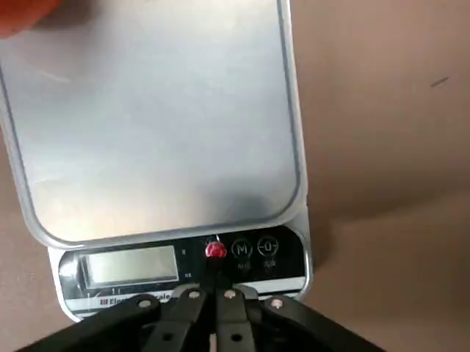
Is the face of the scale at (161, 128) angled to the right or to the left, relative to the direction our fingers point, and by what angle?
right by 1 degree
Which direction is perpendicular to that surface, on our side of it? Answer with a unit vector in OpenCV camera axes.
x=-0.01, y=0.10, z=-0.99
